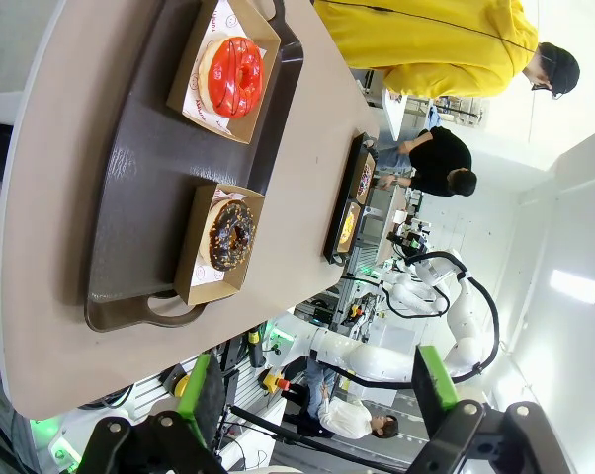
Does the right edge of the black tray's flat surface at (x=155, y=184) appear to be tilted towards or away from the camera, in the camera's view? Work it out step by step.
Normal (right, down, forward): (0.89, 0.27, -0.36)
Result: away from the camera
